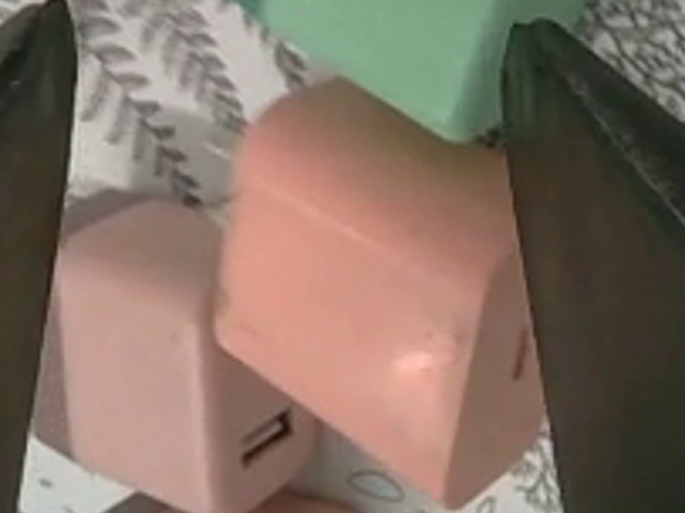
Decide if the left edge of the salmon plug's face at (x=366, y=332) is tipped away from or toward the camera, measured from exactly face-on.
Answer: Away.
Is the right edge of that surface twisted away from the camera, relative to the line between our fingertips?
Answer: No.
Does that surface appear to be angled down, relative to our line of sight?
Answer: Yes.
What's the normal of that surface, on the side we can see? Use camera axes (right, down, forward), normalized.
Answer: x=-0.63, y=0.34, z=-0.70
